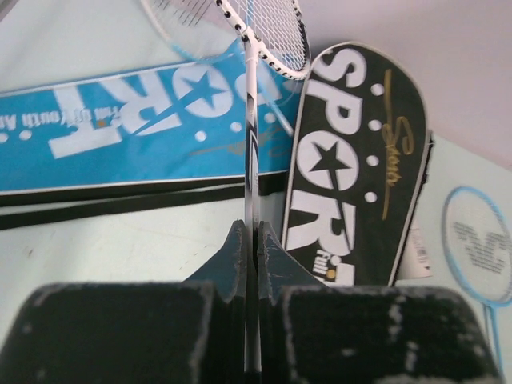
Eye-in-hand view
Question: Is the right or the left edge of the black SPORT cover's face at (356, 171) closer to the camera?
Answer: Left

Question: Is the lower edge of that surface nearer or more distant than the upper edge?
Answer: Nearer

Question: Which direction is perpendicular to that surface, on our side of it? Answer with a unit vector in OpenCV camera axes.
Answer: (0.26, -0.28, -0.92)

